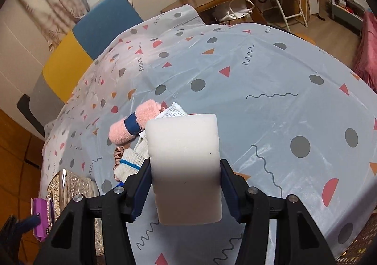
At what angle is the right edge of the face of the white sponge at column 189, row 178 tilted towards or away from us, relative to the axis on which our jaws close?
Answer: 1° towards
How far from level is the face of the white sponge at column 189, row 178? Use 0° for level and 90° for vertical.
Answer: 37°
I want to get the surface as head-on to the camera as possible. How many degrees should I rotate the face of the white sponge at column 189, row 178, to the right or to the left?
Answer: turn it 1° left
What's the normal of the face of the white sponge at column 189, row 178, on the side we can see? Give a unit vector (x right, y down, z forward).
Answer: (0.00, 0.02, -1.00)
